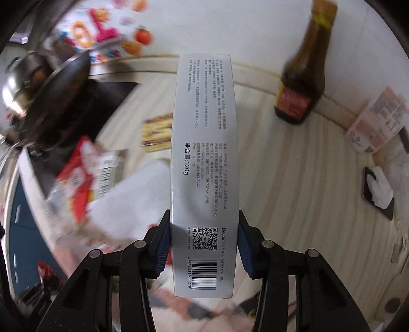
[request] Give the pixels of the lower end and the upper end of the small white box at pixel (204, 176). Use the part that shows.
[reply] (204, 298) and (204, 54)
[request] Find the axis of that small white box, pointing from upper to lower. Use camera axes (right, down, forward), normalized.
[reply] x=0.00, y=0.99, z=-0.13
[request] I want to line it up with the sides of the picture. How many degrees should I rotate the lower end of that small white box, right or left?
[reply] 0°.
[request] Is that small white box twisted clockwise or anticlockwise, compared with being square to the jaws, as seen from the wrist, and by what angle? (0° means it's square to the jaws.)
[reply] 0°.
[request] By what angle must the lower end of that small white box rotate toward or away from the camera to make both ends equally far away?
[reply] Turn it away from the camera by 7°.
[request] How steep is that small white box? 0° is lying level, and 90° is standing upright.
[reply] 14°.
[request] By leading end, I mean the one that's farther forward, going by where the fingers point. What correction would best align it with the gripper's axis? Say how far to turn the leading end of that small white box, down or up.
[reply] Turn it down by 70°.
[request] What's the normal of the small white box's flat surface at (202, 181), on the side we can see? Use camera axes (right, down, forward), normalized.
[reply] x=-0.01, y=-0.13, z=-0.99
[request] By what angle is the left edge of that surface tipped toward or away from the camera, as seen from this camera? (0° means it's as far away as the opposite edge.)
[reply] Away by 1°.
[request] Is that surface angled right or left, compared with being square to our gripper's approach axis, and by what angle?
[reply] Left by 1°.
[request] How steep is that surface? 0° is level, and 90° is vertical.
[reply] 15°.
